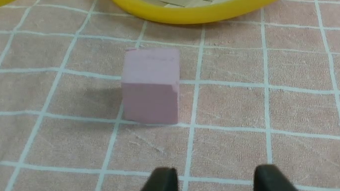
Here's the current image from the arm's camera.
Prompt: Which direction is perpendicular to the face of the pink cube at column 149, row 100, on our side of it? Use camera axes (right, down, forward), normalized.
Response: (-0.11, 0.71, -0.70)

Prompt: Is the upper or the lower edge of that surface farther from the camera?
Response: Lower.

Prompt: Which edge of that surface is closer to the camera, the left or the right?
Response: Right.

